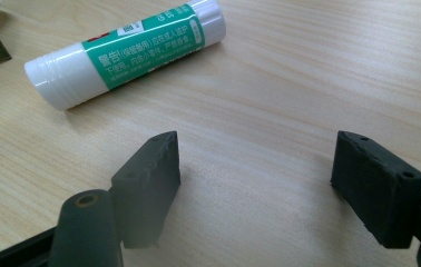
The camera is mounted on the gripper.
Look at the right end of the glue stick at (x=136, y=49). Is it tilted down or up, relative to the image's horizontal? up
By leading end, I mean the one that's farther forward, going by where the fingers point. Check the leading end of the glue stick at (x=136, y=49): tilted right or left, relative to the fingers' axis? right
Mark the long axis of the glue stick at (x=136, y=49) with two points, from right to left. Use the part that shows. (x=222, y=14) and (x=36, y=89)
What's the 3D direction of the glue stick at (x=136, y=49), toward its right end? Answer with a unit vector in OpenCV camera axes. x=0.86, y=-0.48, z=0.19
